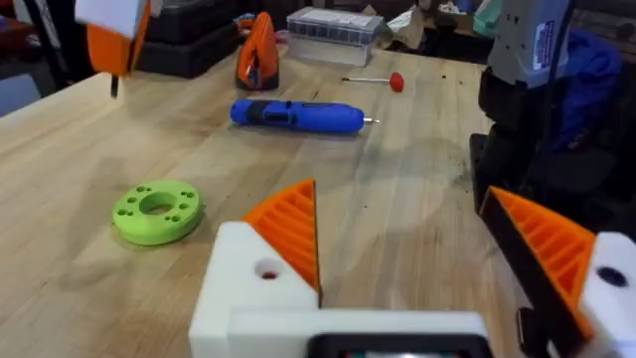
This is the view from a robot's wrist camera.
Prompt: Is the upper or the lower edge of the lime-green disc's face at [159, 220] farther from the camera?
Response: the upper edge

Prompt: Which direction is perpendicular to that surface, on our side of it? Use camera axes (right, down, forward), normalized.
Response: [0.06, -0.80, -0.60]

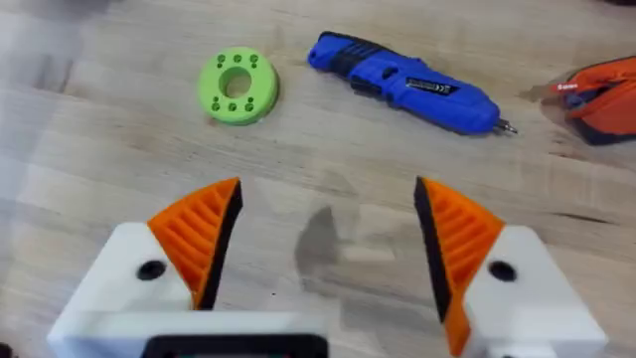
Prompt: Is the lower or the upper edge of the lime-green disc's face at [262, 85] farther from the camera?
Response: the upper edge

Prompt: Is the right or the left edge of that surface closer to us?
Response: the right edge

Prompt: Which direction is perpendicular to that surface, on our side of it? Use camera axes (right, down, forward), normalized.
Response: [-0.13, -0.16, -0.98]

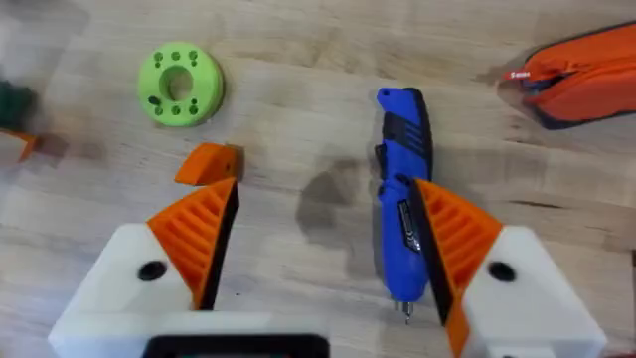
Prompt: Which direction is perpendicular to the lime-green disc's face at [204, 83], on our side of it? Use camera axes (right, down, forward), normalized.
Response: [-0.12, 0.01, -0.99]

